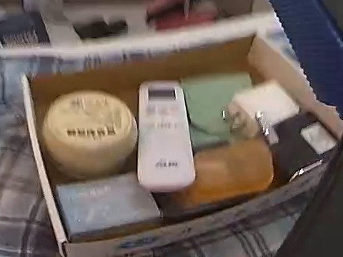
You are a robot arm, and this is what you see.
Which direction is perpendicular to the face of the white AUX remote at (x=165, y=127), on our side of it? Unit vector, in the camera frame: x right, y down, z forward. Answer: [0.05, -0.78, -0.63]
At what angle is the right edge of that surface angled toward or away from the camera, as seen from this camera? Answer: Away from the camera by 4 degrees.
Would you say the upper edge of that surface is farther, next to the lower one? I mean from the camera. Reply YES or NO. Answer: YES
